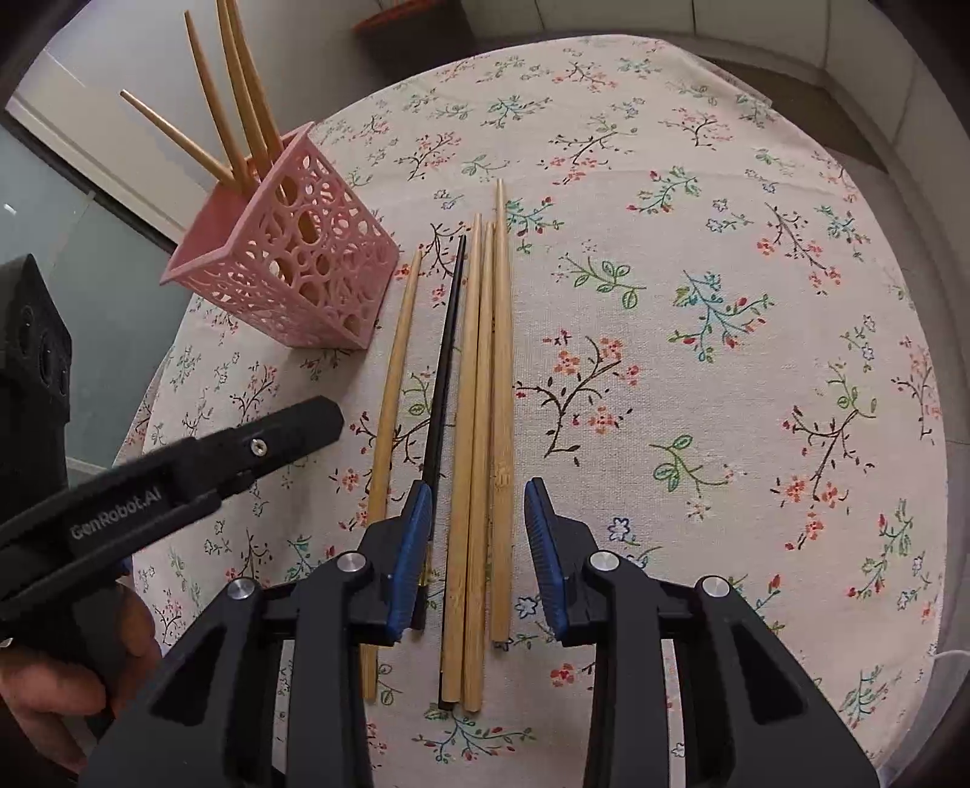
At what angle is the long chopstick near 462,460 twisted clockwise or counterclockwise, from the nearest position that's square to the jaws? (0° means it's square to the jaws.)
3° CW.

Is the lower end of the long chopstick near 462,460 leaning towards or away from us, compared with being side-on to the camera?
Towards.

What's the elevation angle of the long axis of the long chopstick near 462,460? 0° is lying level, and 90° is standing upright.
0°.

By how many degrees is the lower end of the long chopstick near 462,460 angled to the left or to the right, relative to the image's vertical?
3° left.

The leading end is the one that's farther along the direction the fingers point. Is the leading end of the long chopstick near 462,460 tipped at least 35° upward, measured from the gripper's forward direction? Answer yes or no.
Yes.

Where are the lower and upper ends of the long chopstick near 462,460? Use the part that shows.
450,703 and 478,214

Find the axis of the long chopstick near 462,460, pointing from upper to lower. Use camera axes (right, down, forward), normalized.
(-0.04, 0.95, -0.31)

